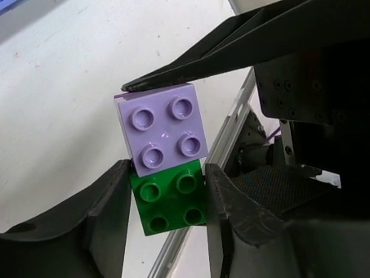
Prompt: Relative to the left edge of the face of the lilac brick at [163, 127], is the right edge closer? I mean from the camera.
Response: No.

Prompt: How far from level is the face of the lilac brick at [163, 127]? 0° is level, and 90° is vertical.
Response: 38°.

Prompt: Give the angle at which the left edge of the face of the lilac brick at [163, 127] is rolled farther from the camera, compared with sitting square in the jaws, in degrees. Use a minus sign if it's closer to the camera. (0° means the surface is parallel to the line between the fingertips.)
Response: -13

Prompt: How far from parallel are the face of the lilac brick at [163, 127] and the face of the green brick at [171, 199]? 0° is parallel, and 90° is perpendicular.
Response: 5°.

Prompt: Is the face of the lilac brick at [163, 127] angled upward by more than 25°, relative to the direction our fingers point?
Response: Yes.

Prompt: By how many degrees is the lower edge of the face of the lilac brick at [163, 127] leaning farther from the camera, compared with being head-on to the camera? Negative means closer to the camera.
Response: 10

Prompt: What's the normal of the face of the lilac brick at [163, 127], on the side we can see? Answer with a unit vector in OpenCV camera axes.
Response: x=0.23, y=0.21, z=-0.95

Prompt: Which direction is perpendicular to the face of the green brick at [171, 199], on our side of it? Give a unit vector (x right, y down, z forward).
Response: x=0.20, y=0.28, z=-0.94

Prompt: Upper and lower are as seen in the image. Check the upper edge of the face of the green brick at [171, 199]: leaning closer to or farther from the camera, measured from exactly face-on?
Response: Closer.

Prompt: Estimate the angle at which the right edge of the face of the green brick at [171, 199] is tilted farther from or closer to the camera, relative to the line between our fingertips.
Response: Farther by 12°.

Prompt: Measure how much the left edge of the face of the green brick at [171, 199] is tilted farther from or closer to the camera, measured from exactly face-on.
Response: Closer by 11°.

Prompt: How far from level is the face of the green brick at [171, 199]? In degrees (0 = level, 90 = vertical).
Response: 41°.

